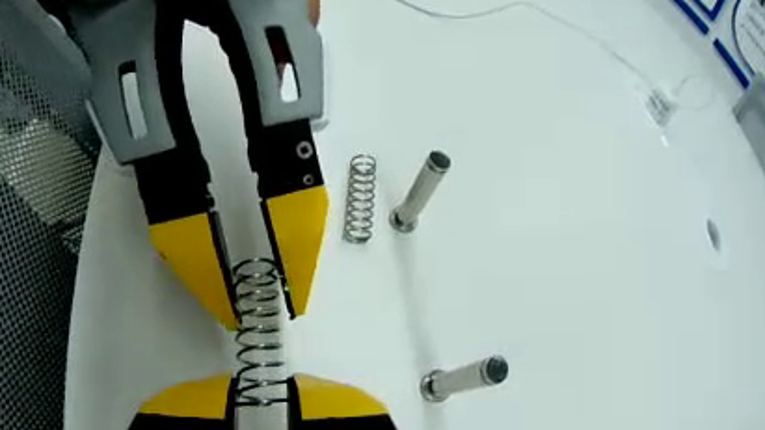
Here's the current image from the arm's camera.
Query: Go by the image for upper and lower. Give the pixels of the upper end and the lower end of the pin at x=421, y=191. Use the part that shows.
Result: x=444, y=152 and x=396, y=229
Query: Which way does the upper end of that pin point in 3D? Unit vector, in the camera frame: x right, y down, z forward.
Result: x=0.26, y=-0.47, z=-0.84
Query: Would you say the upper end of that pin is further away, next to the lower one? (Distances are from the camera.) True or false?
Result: False.
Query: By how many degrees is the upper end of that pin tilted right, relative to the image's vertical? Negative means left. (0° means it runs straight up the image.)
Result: 32
